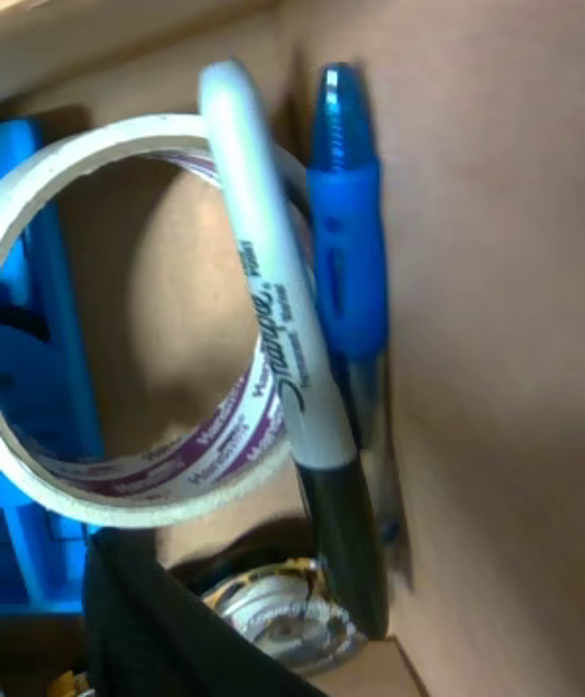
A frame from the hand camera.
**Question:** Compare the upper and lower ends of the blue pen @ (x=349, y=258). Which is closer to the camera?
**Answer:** Upper

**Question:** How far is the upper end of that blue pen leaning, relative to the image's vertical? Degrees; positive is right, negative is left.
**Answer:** -4

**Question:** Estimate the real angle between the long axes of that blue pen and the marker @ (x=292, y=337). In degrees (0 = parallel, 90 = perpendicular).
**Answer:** 9°

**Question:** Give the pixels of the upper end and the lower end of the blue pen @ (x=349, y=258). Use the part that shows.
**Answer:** (x=336, y=63) and (x=362, y=446)

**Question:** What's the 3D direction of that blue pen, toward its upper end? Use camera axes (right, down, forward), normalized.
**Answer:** (-0.09, -0.81, -0.57)

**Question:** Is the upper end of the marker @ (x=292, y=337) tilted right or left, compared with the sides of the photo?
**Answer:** Left

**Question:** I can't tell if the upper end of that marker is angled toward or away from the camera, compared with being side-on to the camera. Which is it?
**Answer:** Toward

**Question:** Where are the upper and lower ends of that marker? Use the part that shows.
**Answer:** (x=216, y=63) and (x=372, y=638)

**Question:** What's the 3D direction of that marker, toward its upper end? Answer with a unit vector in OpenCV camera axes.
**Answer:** (-0.21, -0.86, -0.47)

